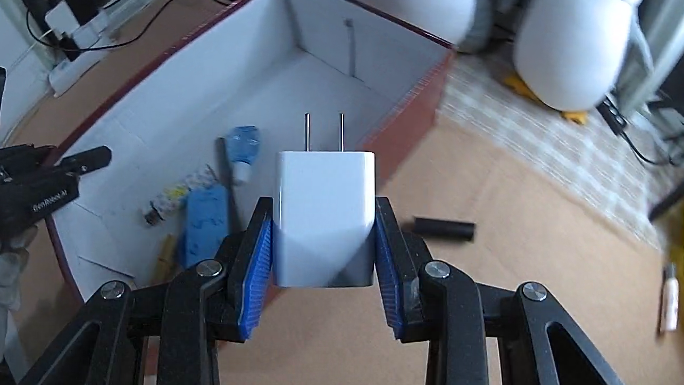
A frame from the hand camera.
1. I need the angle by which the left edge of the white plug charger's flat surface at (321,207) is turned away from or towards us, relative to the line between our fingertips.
0°
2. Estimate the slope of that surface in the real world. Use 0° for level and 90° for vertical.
21°
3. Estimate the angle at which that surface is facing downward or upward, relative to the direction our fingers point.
up by 29°
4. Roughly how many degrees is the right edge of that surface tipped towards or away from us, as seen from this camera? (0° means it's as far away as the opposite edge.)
0°
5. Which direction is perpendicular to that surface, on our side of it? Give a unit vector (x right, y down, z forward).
(0.06, -0.04, -1.00)
